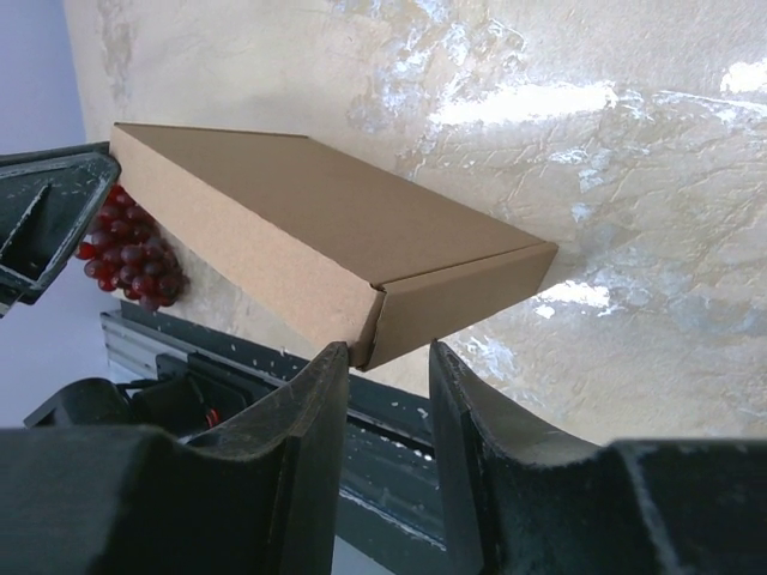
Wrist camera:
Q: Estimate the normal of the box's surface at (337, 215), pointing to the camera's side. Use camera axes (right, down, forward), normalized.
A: x=0.23, y=-0.88, z=-0.42
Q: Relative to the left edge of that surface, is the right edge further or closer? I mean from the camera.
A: Further.
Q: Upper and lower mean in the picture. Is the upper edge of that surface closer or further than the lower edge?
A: Further.
